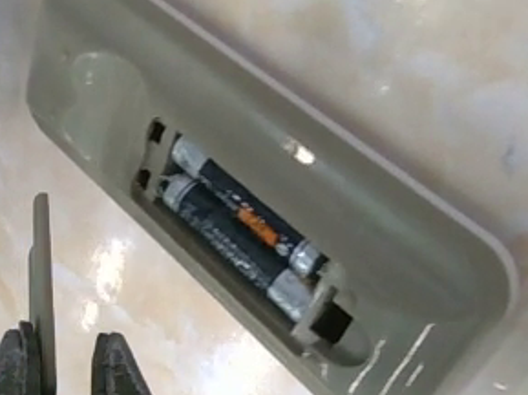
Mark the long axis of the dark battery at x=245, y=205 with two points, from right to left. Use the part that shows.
x=318, y=270 and x=175, y=142
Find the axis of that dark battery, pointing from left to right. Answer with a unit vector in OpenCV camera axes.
(0.67, 0.60, -0.44)
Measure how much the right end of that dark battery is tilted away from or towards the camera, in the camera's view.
27 deg towards
